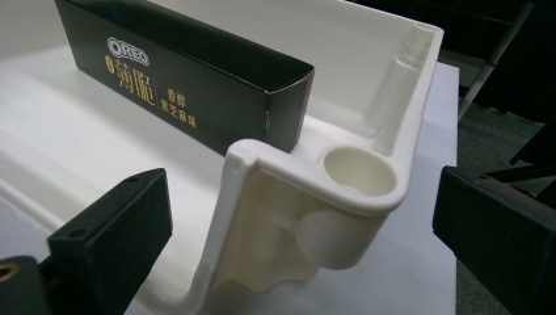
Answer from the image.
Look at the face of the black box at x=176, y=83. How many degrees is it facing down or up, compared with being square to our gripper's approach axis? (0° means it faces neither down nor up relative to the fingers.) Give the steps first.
Normal (right, down, forward): [-0.55, 0.48, -0.68]
Fingers: [-0.01, -0.31, 0.95]
Result: Down by 18°
